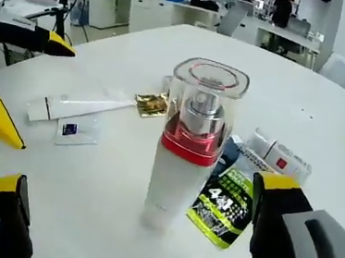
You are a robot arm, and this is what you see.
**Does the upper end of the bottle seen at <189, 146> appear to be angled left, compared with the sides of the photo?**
No

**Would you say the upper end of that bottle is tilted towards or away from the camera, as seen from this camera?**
Towards

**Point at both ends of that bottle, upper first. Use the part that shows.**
<214, 61> and <155, 228>

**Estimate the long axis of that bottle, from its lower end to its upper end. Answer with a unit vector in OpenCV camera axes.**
x=0.20, y=-0.81, z=-0.56

